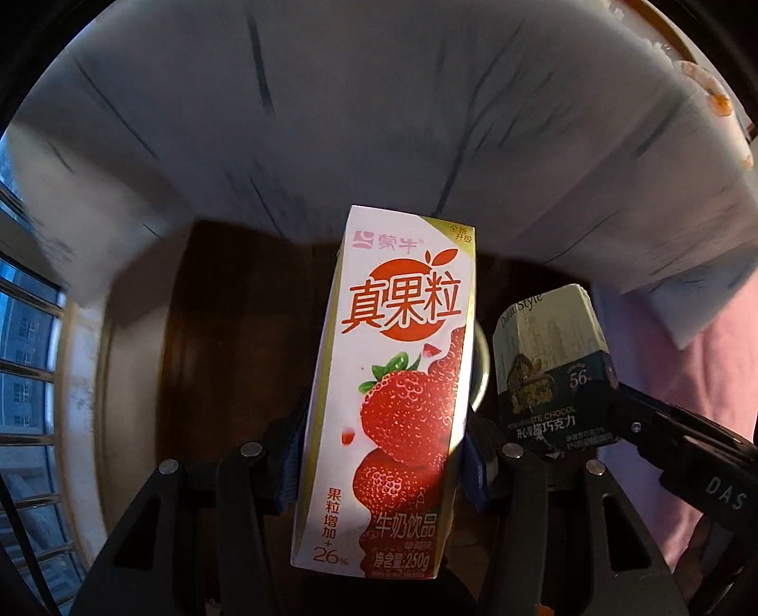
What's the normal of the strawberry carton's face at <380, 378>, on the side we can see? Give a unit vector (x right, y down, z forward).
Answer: x=0.09, y=-0.31, z=-0.95
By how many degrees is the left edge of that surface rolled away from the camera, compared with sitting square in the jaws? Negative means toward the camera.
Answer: -4
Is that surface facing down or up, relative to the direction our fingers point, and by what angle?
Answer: 31 deg up
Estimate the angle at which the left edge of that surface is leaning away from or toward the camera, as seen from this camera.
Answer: 6 deg toward the camera
